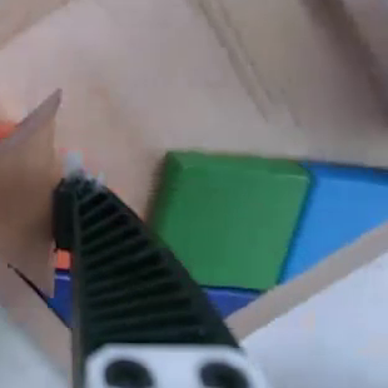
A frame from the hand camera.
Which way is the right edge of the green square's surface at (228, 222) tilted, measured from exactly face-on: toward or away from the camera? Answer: Away
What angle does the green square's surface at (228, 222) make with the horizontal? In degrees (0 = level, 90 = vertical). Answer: 2 deg
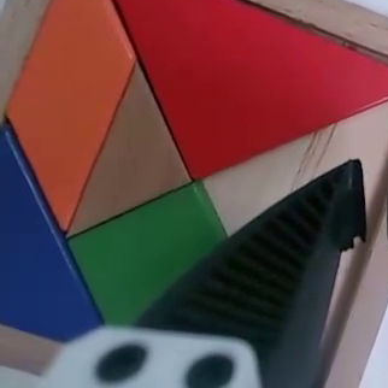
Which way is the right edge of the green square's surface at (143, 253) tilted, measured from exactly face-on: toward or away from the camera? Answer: Toward
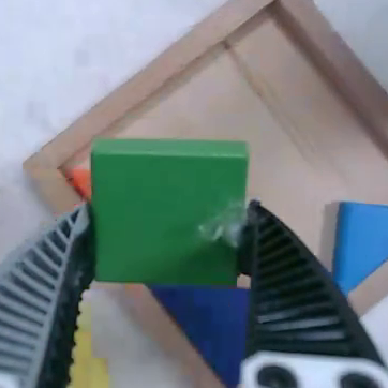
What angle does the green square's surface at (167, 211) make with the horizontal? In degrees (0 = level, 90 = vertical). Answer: 17 deg
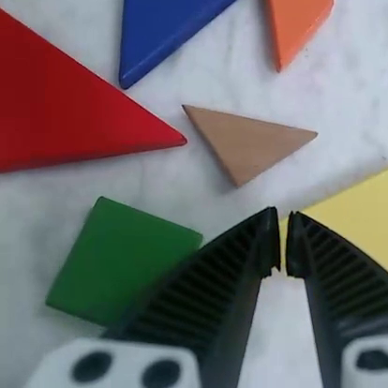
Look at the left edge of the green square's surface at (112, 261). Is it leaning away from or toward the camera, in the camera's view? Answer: Away
